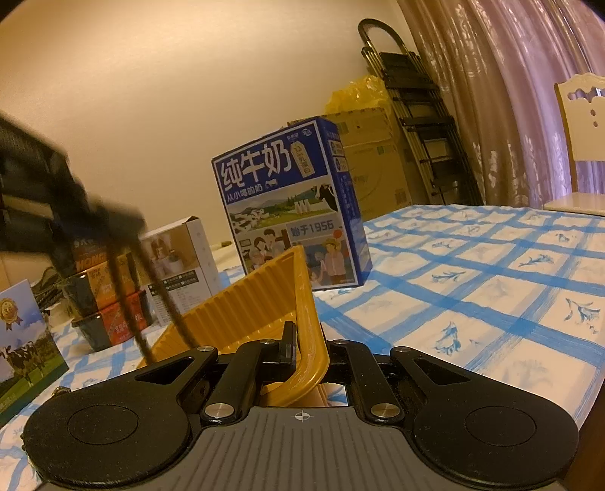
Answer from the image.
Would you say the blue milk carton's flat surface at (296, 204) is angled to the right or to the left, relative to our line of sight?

Left

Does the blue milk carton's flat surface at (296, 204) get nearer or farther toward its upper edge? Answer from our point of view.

Nearer

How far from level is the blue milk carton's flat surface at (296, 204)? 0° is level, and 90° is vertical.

89 degrees

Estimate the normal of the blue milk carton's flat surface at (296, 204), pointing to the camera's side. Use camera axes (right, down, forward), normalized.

x=-0.39, y=0.27, z=-0.88

